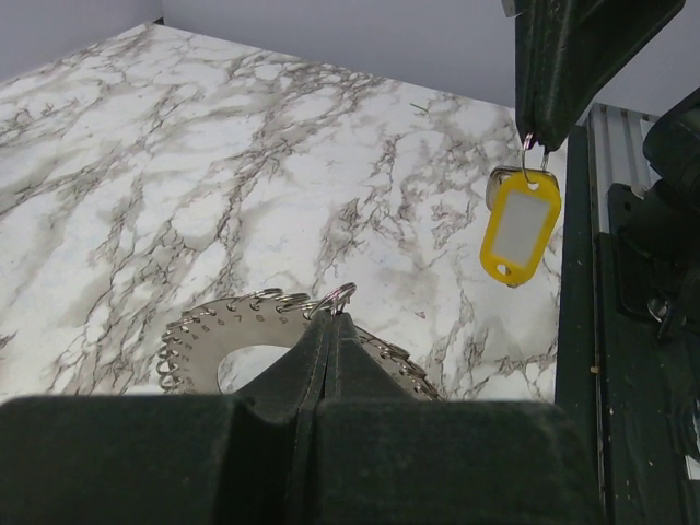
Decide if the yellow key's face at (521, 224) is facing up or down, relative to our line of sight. down
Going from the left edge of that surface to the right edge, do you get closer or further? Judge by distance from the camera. closer
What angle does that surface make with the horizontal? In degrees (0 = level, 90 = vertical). 80°
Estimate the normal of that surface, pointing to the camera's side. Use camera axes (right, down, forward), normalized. [-0.62, 0.40, -0.68]
